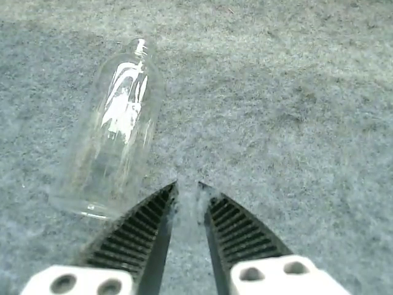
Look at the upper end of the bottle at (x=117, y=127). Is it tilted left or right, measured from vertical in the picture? right
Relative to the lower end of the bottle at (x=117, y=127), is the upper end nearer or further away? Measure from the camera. further away
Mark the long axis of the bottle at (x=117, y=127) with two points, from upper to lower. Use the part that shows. (x=144, y=38) and (x=89, y=216)
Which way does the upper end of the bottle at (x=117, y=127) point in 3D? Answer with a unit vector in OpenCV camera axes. x=0.15, y=-0.91, z=0.40
